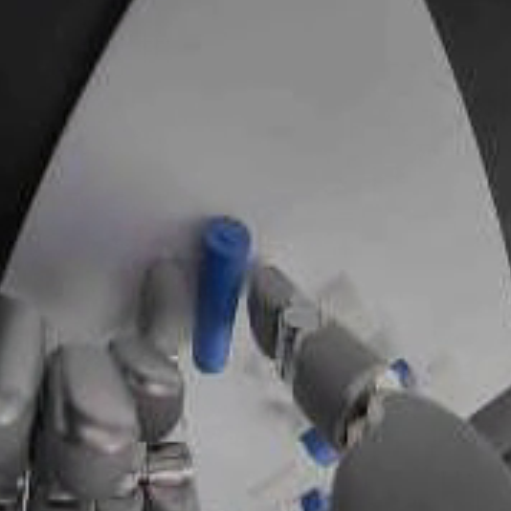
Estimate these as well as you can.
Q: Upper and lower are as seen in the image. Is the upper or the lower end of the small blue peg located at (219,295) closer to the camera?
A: Upper
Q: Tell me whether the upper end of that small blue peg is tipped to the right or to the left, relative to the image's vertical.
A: Right
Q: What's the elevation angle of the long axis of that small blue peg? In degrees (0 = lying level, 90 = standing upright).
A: 3°
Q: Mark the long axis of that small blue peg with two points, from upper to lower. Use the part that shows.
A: (230,217) and (208,374)
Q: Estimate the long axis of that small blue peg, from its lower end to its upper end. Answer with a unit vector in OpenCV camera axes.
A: [0.19, -0.77, -0.61]
